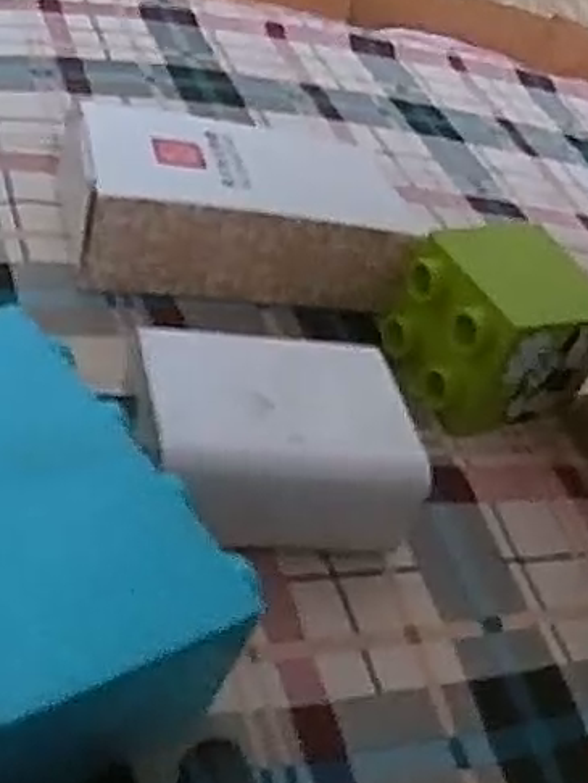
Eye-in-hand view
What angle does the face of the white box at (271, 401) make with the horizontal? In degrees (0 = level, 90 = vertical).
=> 2°.
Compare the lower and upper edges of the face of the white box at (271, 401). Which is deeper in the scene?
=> Upper.
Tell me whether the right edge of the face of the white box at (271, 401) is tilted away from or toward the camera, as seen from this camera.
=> Away.
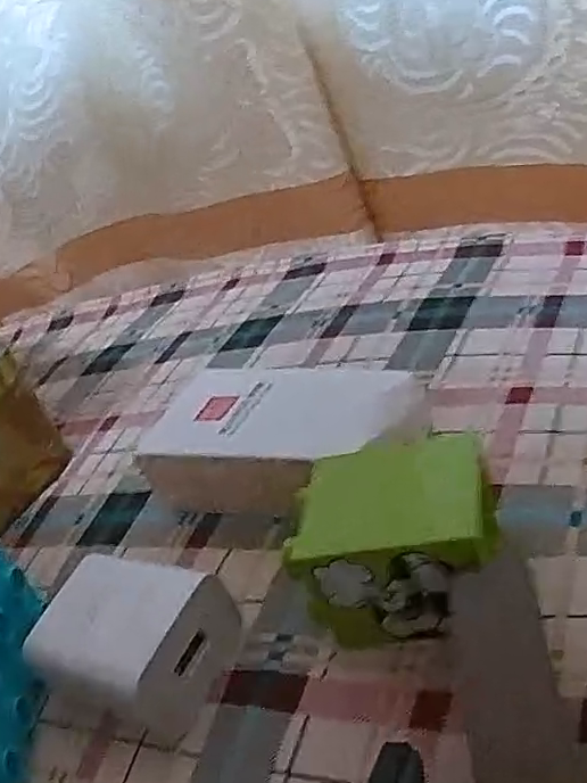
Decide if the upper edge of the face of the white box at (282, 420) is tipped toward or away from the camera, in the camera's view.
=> Away.
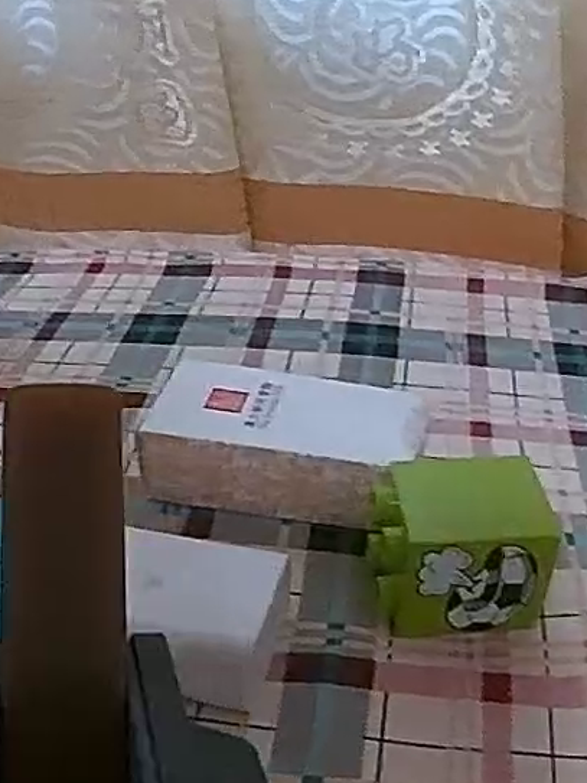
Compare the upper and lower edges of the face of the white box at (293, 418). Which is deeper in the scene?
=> Upper.
